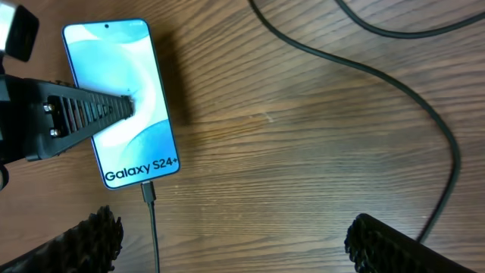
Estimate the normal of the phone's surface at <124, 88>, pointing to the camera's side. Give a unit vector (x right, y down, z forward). [0.31, 0.08, -0.95]
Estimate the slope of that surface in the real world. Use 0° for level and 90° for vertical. 41 degrees
